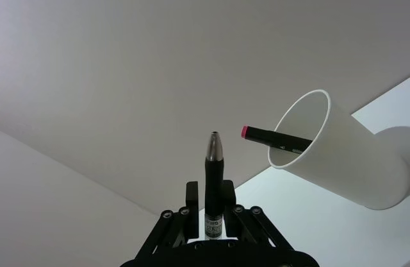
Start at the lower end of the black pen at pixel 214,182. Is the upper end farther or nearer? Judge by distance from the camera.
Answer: nearer
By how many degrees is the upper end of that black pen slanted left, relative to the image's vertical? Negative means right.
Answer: 0
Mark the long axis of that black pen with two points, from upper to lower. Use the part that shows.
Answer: 214,131 and 214,238
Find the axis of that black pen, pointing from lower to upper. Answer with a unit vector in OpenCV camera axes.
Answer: (-0.01, -0.96, -0.27)
